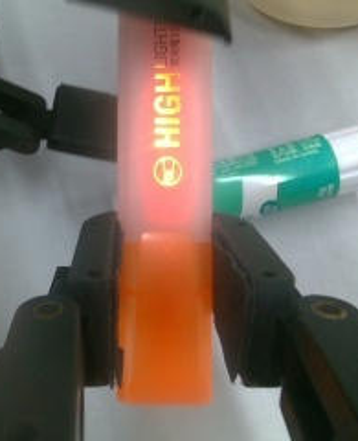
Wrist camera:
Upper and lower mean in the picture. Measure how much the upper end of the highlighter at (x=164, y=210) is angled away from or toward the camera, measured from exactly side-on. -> Away by 7°
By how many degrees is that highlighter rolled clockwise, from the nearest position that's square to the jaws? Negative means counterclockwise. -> 0
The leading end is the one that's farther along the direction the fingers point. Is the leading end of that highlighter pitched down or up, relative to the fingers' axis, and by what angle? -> Up by 68°
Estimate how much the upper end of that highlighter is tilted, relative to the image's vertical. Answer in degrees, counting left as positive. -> 0
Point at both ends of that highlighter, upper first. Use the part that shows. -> (x=162, y=11) and (x=165, y=404)
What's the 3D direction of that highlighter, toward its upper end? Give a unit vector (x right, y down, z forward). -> [-0.01, -1.00, 0.07]
